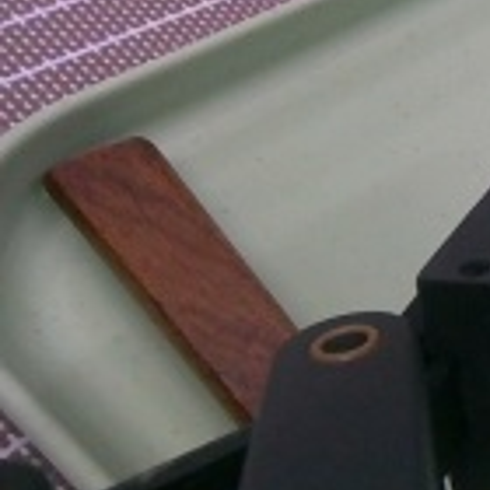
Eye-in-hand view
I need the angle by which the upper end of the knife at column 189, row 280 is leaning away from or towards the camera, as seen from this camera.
Away by 30 degrees
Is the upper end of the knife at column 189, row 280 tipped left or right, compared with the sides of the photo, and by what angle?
Left by 38 degrees
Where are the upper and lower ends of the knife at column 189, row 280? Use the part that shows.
column 88, row 151 and column 281, row 399
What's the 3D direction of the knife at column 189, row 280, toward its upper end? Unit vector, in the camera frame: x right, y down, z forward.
(-0.49, -0.72, 0.49)
